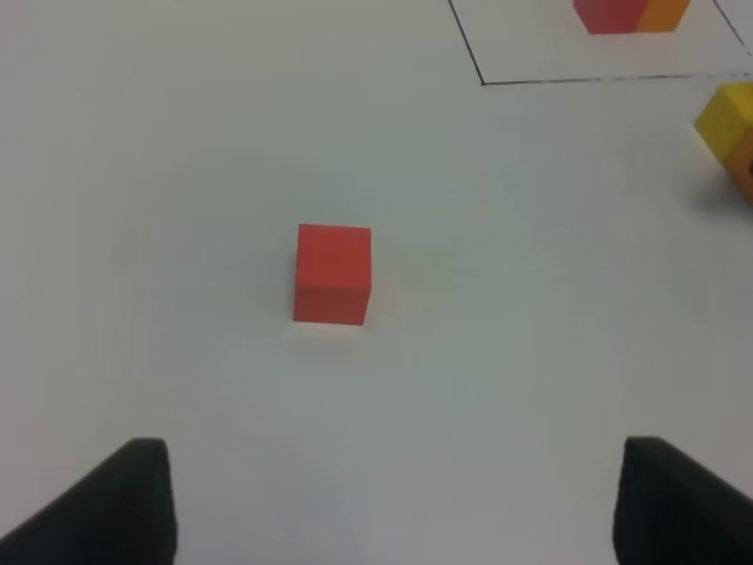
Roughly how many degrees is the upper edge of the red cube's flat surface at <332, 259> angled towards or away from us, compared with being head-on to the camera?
away by 36°

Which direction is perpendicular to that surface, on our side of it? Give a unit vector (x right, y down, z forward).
[0.12, -0.56, -0.82]

